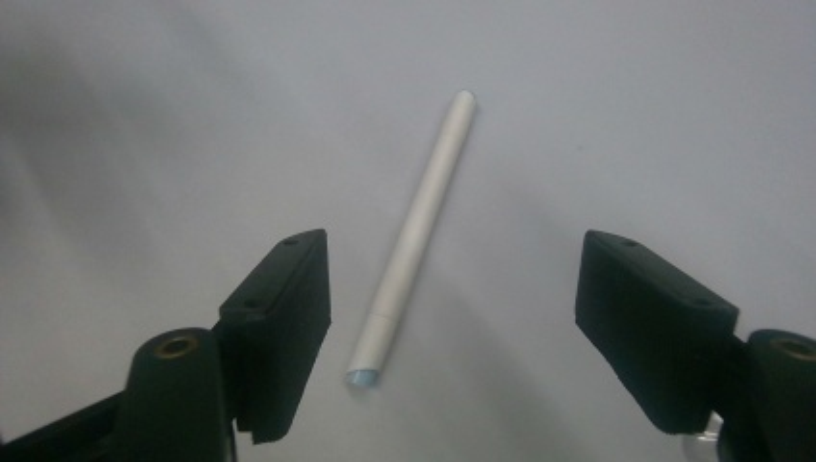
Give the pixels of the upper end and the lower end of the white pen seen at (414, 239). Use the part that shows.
(470, 92) and (357, 387)

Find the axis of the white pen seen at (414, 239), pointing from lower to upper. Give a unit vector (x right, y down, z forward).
x=0.34, y=-0.87, z=0.35

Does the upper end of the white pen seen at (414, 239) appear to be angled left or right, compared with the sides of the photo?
right

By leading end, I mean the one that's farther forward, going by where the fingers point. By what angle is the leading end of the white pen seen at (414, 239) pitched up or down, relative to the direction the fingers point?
50° up

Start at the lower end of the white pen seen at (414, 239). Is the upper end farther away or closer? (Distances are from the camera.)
farther away

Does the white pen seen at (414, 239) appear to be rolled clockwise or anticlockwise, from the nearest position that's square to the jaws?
clockwise

